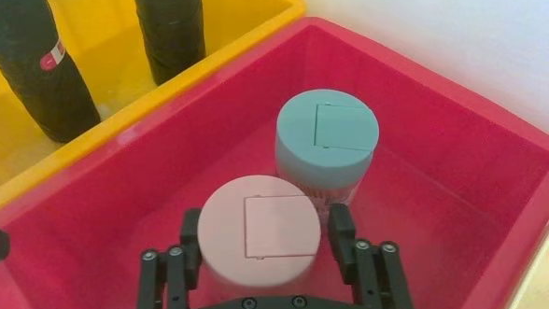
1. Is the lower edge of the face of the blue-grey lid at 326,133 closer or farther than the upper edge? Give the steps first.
Normal (right, down, forward): (-0.01, -0.54, -0.84)
Result: Closer.
